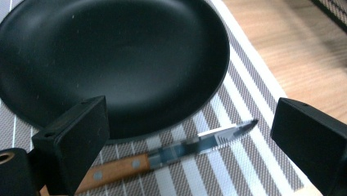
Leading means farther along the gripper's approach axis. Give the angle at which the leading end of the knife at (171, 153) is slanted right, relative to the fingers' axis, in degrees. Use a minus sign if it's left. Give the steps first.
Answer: Ends: right (258, 123); left (75, 185)
Axis, left to right (right, down, forward): x=0.92, y=-0.22, z=0.32
Fingers: x=0.00, y=-0.32, z=0.95
Result: 68
